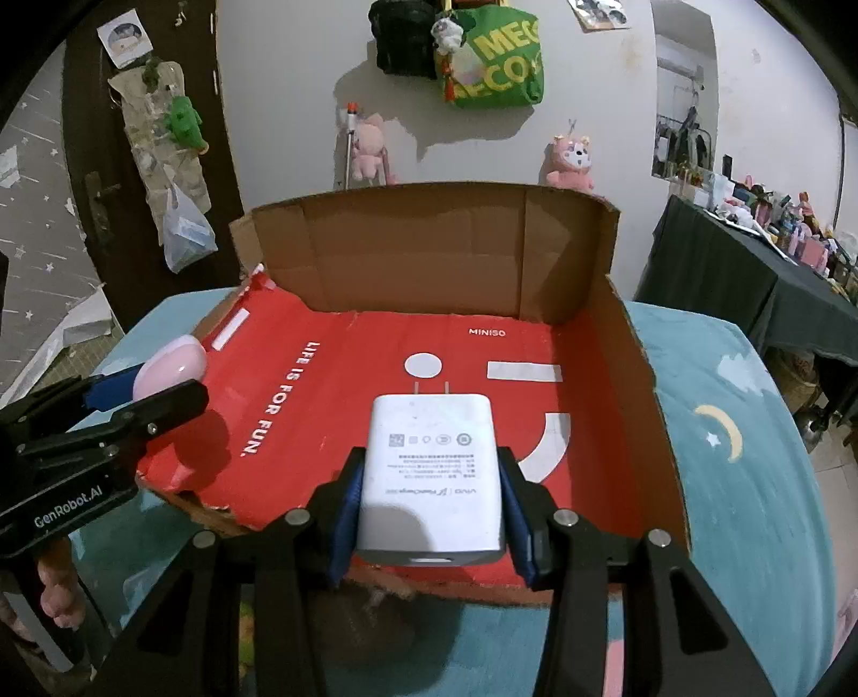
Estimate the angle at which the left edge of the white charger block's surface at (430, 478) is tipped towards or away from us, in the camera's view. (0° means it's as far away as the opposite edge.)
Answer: Away from us by 2°
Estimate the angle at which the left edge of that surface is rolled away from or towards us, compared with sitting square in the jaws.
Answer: Away from us by 2°
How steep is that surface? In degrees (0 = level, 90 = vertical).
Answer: 3°
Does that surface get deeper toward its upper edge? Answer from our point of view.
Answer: Yes
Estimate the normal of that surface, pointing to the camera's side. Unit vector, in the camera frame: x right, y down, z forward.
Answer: [-0.03, -0.73, -0.69]
